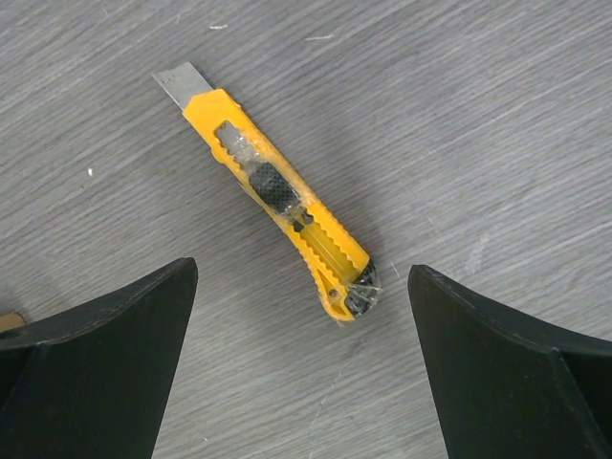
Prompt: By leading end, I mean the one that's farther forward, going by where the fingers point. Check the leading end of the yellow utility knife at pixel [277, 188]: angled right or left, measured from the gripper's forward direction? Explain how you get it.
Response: Ends: upper [169, 62]; lower [375, 303]
Axis, lower to upper (right, down, forward): (-0.65, -0.76, -0.04)
Fingers: (0.01, -0.77, 0.64)
Result: Left.

